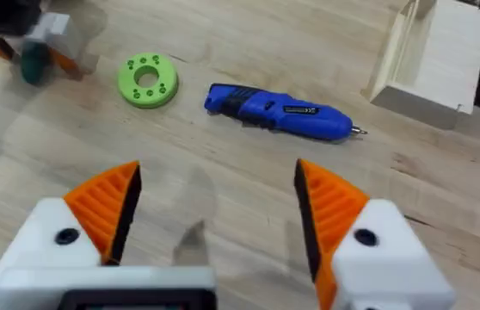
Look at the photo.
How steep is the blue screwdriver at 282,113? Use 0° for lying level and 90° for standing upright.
3°

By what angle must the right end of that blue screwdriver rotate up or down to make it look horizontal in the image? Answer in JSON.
{"turn": "up", "degrees": 13}

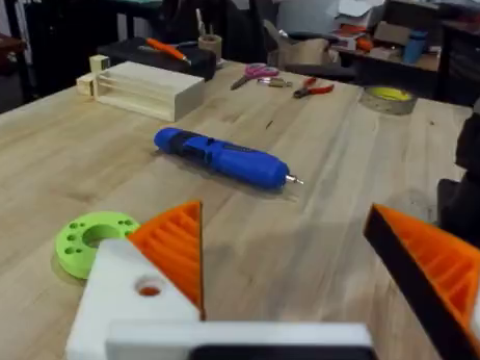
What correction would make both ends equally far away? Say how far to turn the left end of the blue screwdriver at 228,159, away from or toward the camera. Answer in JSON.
{"turn": "toward", "degrees": 24}

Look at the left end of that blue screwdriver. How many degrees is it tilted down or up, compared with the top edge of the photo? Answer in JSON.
{"direction": "up", "degrees": 19}

